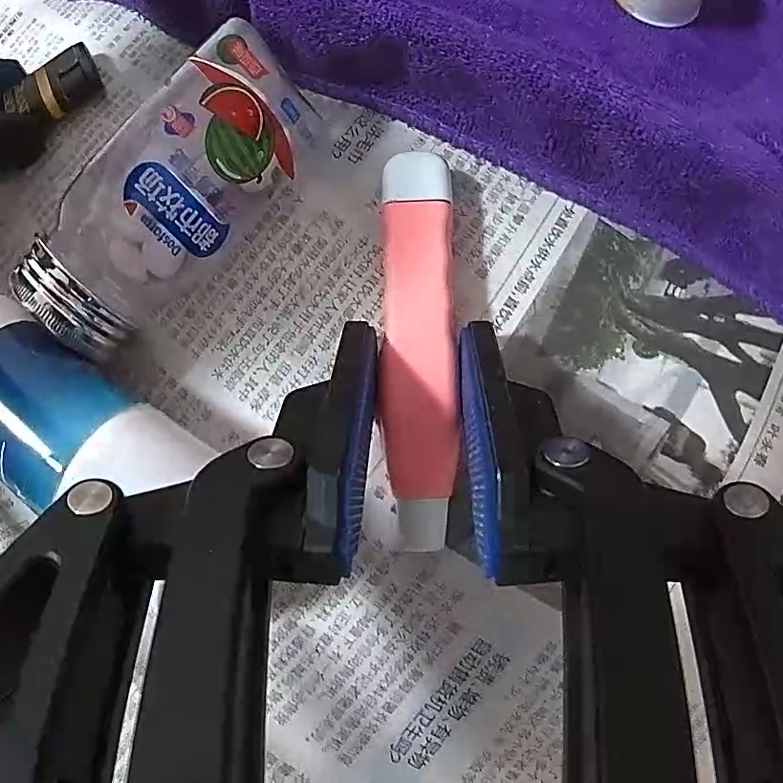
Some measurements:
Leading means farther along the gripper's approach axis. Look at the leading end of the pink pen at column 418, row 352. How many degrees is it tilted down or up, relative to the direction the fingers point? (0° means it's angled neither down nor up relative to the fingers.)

49 degrees up

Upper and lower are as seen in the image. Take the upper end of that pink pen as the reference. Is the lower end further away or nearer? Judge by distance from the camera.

Nearer

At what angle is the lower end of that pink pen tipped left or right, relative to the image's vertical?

1 degree right

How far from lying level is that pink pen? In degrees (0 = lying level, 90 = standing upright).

1 degree

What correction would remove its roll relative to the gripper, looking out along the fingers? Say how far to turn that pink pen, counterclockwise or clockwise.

Turn it 1 degree clockwise

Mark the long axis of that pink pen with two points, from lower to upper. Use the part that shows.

column 421, row 551 and column 416, row 152

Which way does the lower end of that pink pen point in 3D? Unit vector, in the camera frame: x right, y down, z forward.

[0.00, 0.99, -0.12]

